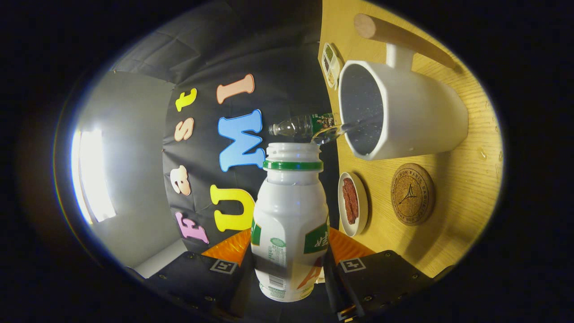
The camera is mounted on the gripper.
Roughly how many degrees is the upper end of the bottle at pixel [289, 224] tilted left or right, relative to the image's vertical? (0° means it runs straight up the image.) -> 6° right
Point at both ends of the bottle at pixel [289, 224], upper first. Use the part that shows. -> [297, 142] and [280, 301]
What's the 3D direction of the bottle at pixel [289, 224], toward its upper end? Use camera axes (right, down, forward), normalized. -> [0.09, -0.99, 0.10]
